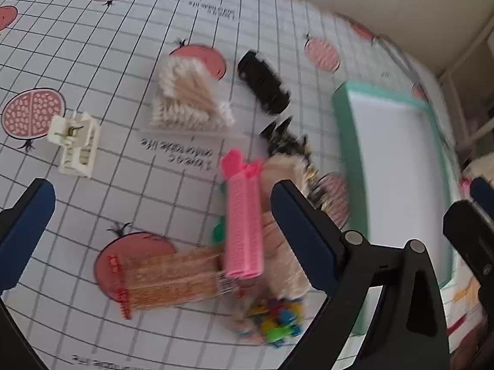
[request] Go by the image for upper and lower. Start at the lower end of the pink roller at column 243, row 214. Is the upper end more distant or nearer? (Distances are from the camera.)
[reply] More distant
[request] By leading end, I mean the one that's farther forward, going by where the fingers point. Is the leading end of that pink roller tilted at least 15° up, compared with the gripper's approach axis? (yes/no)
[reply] Yes
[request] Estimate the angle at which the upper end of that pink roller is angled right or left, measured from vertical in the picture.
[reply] 1° left
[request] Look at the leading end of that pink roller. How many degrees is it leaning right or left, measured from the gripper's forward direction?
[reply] 10° right
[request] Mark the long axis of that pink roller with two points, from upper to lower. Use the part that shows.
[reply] column 241, row 148 and column 242, row 280
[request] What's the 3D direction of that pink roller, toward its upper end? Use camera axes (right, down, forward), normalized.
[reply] x=-0.05, y=-0.85, z=0.52
